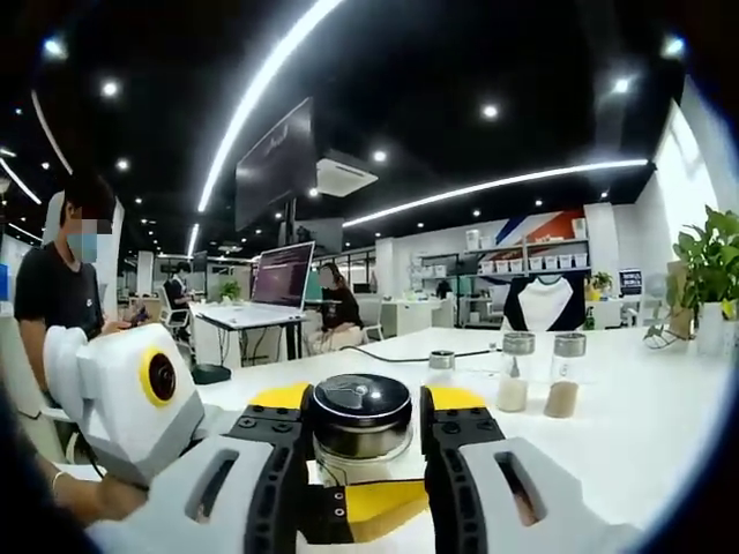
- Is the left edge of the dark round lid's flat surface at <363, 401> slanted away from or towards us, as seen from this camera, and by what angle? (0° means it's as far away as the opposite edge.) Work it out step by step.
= Normal (right, down, forward): [0.02, -0.99, -0.15]
Result: 1 degree towards.
